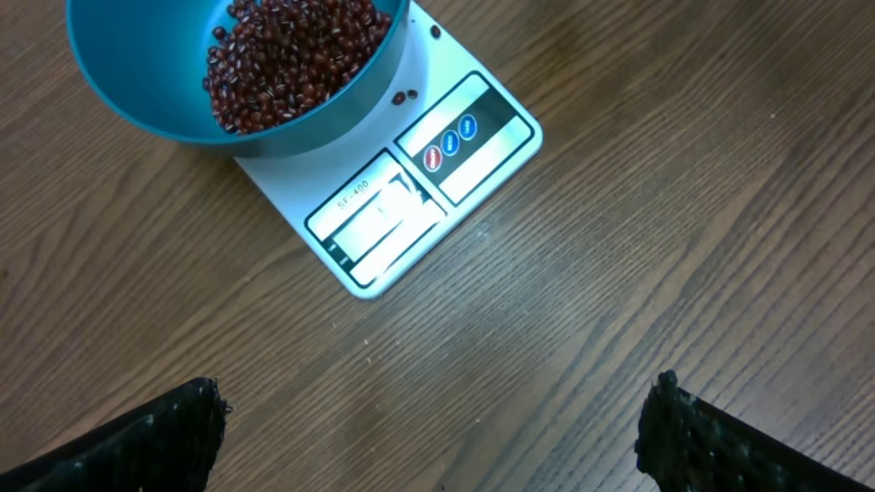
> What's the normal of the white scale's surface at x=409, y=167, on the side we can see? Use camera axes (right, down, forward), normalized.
x=-0.02, y=-0.10, z=-0.99
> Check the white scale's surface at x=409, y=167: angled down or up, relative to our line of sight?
up
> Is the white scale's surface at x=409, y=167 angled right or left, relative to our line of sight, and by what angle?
5 degrees left
